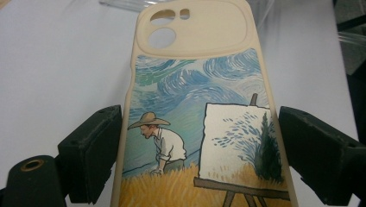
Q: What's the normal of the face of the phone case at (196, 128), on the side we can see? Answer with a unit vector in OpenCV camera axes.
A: (0.01, -0.44, -0.90)
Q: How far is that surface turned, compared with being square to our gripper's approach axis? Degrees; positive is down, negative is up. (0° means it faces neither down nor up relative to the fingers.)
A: -44
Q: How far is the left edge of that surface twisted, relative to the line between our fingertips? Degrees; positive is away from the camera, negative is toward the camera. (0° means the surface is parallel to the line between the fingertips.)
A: 0
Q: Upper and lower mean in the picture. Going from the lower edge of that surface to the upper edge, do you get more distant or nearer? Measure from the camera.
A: More distant.
